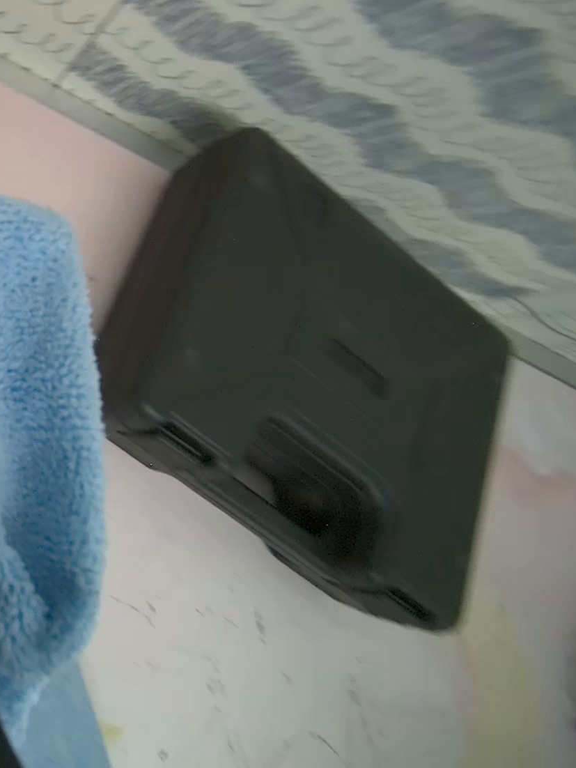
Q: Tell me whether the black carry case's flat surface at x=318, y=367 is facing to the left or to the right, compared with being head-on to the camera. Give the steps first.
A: Normal (right, down, forward): [0.78, -0.10, -0.61]
Result: right
